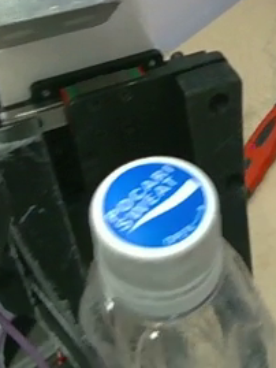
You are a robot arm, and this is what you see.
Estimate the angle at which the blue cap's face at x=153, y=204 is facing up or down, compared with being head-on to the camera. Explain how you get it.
Normal (right, down, forward): x=-0.12, y=-0.62, z=-0.77
Result: Up by 37°
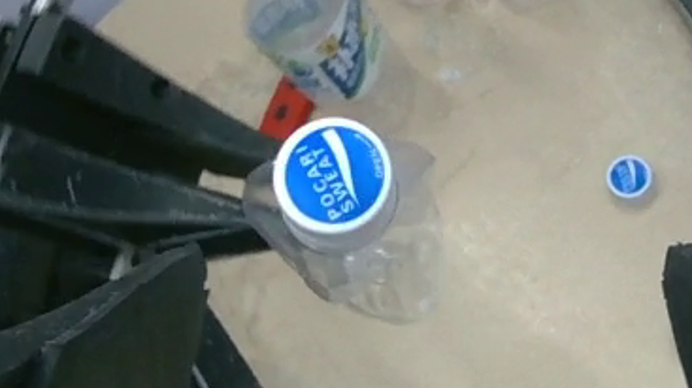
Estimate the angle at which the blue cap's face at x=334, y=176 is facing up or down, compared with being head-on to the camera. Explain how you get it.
Normal (right, down, forward): x=-0.07, y=-0.18, z=-0.98
Result: Up by 12°
